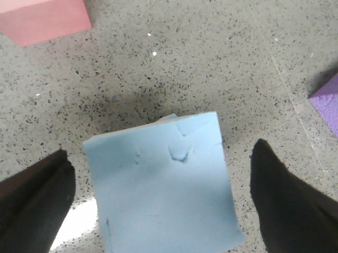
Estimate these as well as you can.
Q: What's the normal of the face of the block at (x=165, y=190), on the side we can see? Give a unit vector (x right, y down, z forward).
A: [0.17, -0.02, -0.98]
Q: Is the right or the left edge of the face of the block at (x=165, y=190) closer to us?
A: Left.
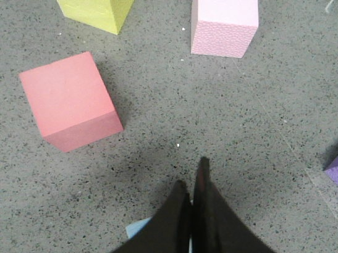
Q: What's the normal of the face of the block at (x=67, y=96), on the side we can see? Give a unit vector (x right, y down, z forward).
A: [0.04, -0.29, -0.96]
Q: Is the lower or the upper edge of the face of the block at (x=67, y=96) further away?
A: Upper.
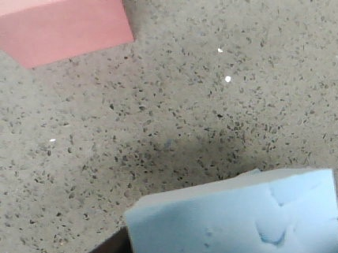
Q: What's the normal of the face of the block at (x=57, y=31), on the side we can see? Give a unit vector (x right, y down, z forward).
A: [0.31, 0.93, -0.17]
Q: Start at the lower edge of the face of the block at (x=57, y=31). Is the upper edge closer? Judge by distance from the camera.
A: Yes.
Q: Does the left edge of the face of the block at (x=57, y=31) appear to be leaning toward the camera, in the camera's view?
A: Yes.
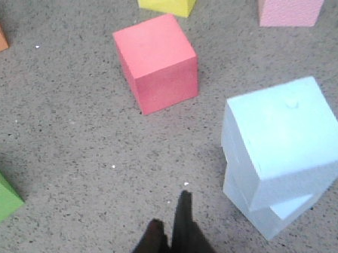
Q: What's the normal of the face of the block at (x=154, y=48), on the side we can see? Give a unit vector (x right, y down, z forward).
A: [-0.07, -0.52, -0.85]
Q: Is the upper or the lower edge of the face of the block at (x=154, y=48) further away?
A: Upper.
